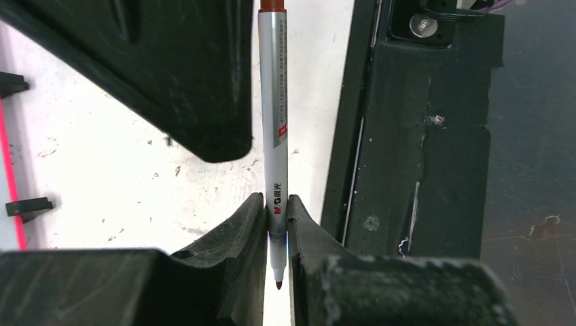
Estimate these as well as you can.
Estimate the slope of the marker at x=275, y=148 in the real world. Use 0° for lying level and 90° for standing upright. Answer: 29 degrees
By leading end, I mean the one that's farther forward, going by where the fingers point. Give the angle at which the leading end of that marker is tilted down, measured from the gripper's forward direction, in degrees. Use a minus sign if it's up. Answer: -60
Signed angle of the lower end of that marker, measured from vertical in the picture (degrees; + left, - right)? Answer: -1
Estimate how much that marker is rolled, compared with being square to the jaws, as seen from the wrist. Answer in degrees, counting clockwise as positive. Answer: -1
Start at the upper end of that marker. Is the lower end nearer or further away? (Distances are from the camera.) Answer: Further away
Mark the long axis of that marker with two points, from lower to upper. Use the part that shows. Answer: x=278, y=289 and x=272, y=0
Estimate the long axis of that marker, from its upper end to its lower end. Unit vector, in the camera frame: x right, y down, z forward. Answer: [0.00, 0.94, 0.34]
